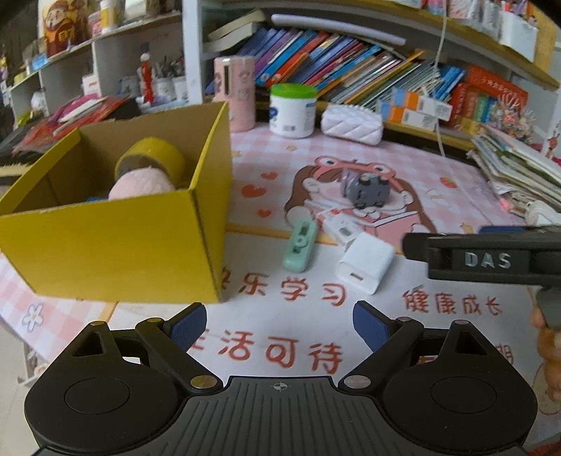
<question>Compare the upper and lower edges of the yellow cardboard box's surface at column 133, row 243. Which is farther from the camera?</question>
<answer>lower</answer>
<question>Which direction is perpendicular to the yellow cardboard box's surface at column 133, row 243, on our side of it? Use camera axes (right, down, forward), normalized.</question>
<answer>x=0.10, y=0.67, z=-0.73</answer>
